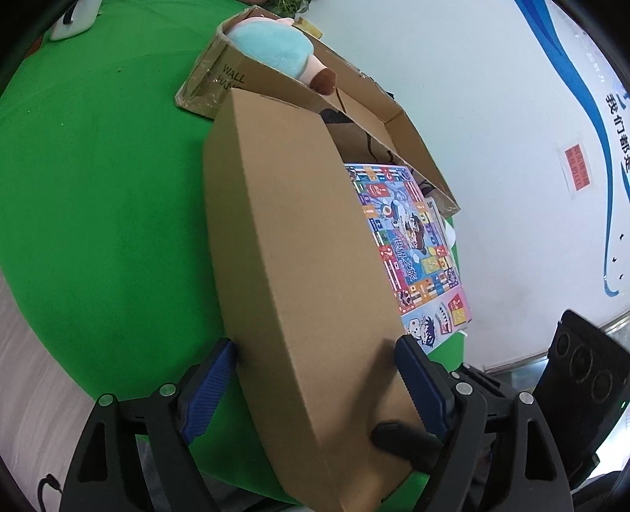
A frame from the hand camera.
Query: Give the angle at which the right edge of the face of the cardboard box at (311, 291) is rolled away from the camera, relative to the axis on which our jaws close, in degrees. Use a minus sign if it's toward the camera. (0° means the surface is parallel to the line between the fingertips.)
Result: 31
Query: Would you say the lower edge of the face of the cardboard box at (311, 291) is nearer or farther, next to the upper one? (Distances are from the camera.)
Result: nearer
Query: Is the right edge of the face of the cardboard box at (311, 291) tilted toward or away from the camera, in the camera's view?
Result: away from the camera
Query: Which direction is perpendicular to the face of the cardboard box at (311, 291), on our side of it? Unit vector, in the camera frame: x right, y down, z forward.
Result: (0.52, -0.40, -0.76)
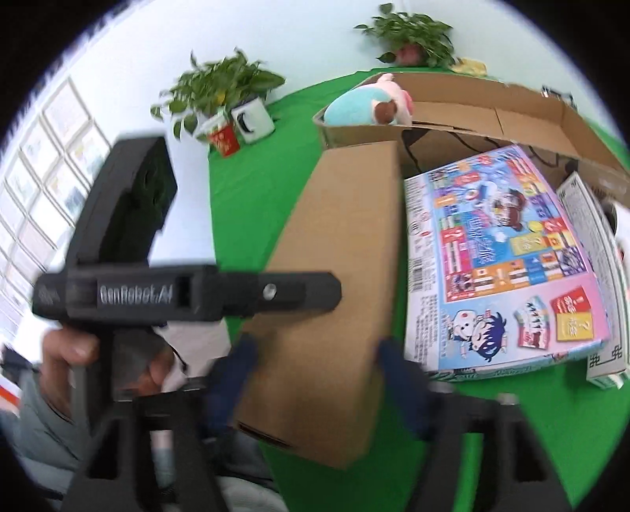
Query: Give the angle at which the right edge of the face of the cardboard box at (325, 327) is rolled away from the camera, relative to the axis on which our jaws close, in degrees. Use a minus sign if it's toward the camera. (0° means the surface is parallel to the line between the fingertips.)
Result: -18
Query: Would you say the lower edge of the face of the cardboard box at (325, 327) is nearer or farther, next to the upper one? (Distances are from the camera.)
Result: nearer
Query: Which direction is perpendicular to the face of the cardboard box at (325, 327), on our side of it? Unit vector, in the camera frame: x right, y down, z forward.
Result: (-0.32, -0.61, -0.72)
